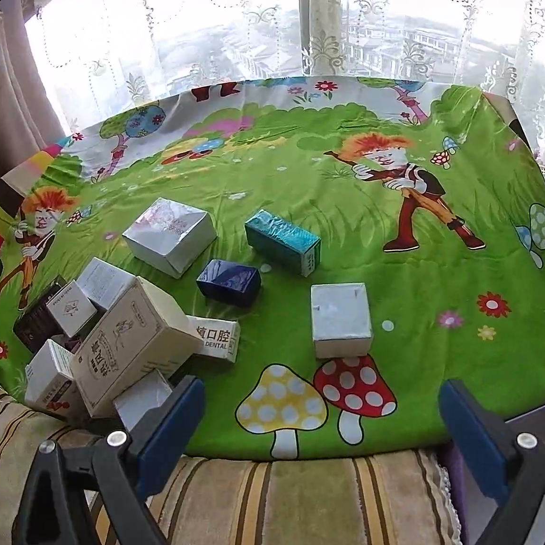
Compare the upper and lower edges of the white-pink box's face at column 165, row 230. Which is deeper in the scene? The upper edge
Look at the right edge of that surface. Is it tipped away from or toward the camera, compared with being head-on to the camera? Toward the camera
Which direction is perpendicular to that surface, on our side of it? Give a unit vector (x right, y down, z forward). x=-0.16, y=-0.61, z=-0.78
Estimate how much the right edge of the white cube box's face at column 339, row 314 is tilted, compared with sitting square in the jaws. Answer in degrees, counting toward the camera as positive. 0
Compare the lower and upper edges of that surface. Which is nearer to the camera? The lower edge
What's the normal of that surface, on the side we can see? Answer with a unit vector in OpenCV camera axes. x=-0.15, y=-0.59, z=-0.79
